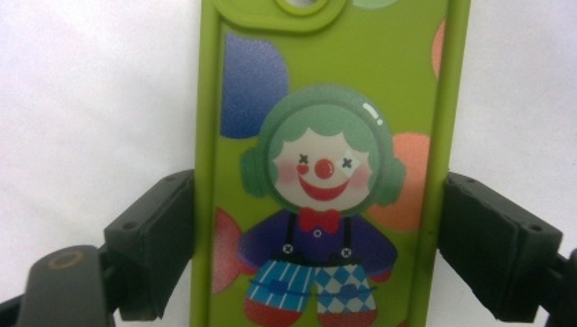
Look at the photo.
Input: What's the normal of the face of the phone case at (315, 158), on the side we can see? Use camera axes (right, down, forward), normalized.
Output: (-0.01, 0.12, -0.99)
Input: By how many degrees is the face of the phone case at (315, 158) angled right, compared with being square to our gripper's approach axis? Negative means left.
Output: -1
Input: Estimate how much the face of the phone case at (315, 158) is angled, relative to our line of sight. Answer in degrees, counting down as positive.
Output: 6
